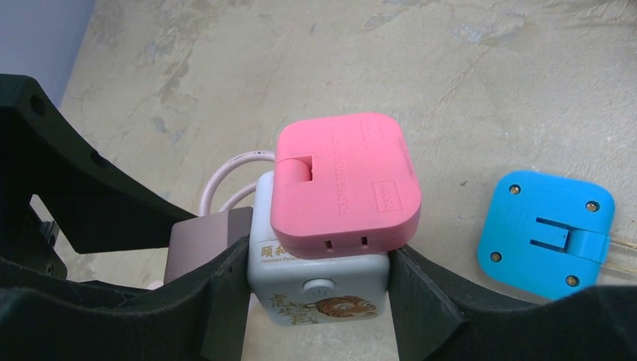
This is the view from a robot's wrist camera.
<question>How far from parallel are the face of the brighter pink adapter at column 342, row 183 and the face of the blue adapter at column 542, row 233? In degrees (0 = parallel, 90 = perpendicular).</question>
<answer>31°</answer>
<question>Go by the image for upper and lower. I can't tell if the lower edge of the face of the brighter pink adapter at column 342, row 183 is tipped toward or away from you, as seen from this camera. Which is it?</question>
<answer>toward</answer>
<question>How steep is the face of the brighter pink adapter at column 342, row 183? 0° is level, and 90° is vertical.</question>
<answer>31°</answer>
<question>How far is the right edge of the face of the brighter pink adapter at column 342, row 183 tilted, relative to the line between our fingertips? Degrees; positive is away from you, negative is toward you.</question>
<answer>-9</answer>
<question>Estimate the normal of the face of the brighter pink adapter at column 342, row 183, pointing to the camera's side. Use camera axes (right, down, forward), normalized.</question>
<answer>x=-0.18, y=-0.64, z=-0.75</answer>
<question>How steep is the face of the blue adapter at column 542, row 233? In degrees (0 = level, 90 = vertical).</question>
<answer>1°</answer>
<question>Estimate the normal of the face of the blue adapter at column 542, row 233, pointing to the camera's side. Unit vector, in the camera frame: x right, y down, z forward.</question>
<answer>x=-0.48, y=-0.21, z=-0.85</answer>
